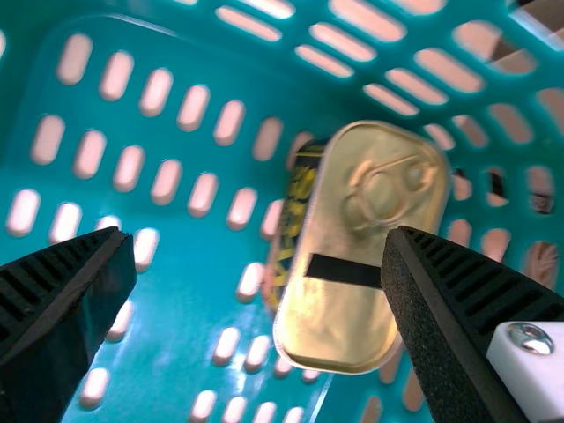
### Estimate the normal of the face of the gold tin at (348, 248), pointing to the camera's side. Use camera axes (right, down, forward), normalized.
(0.19, 0.15, -0.97)

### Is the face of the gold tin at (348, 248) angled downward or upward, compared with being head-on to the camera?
downward

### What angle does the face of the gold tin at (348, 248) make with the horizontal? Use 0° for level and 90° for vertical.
3 degrees

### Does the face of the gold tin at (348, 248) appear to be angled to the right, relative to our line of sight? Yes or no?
yes

